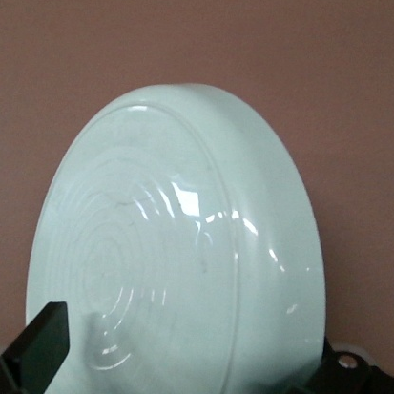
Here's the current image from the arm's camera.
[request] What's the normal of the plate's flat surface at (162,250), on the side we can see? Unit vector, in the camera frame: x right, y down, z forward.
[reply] x=-0.66, y=-0.05, z=-0.75
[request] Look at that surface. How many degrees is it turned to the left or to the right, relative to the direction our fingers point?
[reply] 41° left
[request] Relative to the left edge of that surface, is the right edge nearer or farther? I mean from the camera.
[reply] Nearer
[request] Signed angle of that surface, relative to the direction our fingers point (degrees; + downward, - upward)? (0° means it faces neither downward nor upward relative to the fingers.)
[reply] -14
